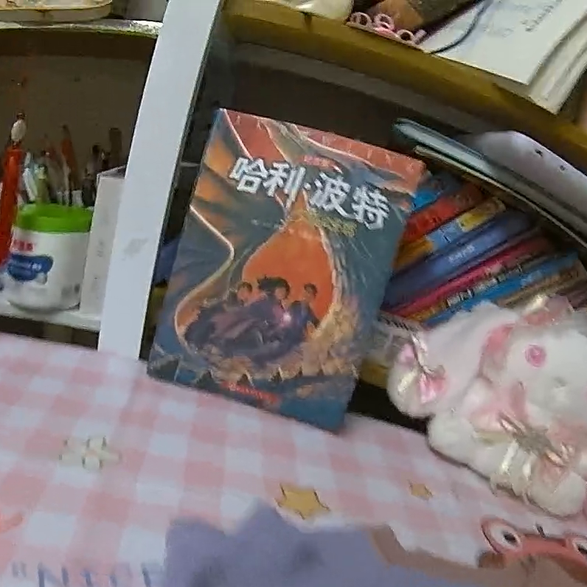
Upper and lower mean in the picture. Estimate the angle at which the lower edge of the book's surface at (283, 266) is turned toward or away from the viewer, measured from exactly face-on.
toward the viewer by 3 degrees
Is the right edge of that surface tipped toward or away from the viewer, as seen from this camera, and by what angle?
toward the viewer by 5 degrees
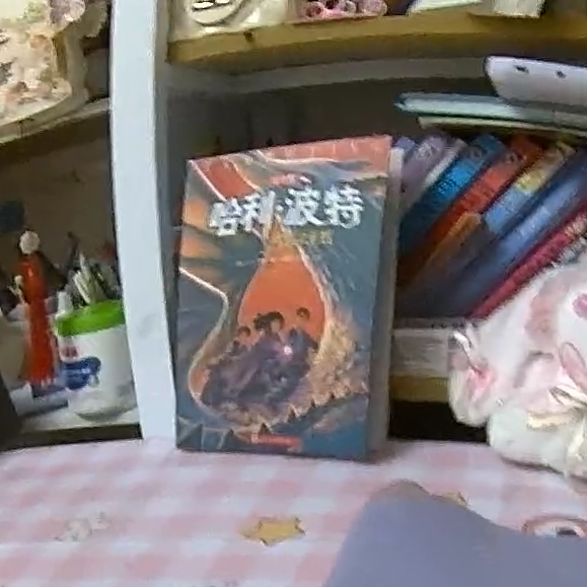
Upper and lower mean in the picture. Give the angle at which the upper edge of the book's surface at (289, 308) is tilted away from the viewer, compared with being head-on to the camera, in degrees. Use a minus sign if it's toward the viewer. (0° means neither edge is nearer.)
2
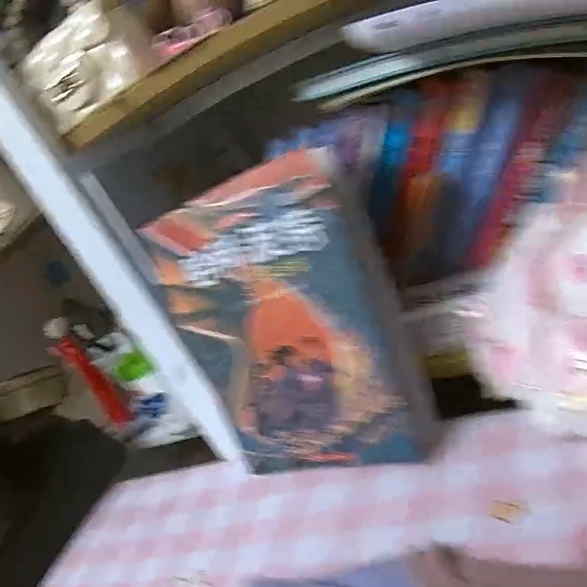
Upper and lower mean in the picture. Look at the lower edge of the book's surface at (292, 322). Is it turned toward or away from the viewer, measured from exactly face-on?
away from the viewer
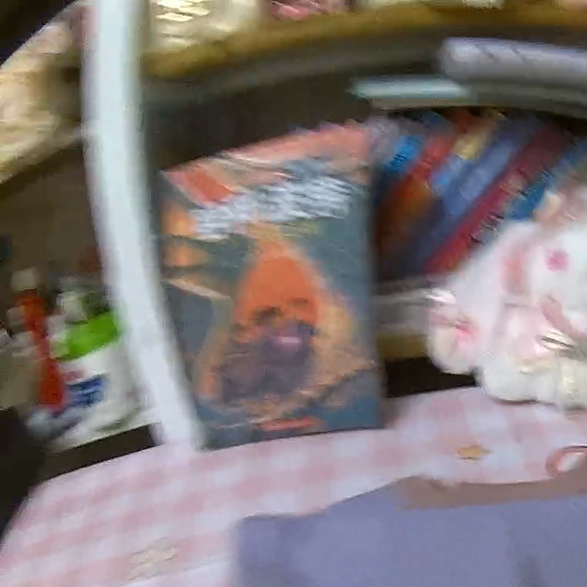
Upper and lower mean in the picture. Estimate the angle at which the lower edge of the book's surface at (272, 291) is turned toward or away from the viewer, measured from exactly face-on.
away from the viewer by 6 degrees
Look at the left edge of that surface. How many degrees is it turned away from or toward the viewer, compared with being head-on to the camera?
away from the viewer by 21 degrees
